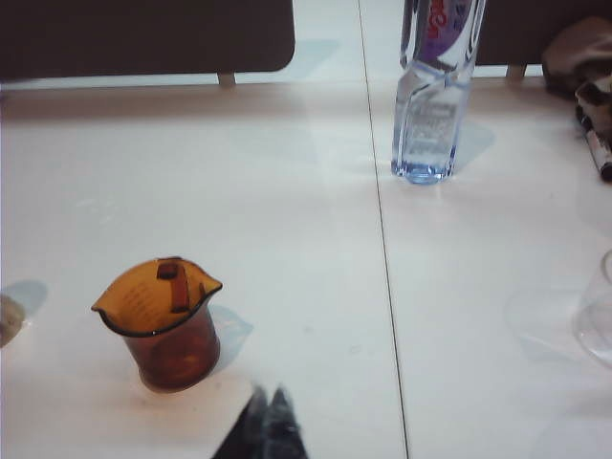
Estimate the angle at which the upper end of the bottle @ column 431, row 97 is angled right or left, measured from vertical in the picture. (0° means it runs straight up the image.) Right by 6°
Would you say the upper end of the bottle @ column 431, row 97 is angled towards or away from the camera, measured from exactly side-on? Towards
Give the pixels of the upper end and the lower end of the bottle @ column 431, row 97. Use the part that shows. column 440, row 0 and column 422, row 183
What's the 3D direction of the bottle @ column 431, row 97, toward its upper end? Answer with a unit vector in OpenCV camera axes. (-0.09, -0.77, -0.63)
